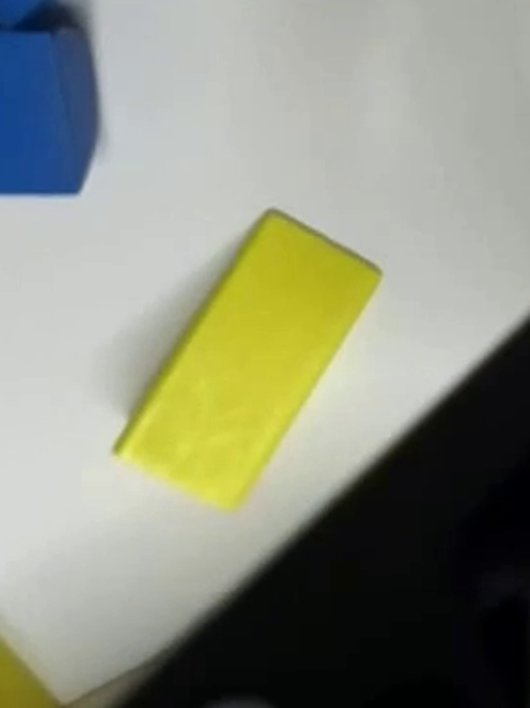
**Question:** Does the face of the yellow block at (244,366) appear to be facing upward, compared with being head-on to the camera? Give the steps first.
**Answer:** Normal (right, down, forward): x=-0.08, y=0.18, z=-0.98
Result: No.

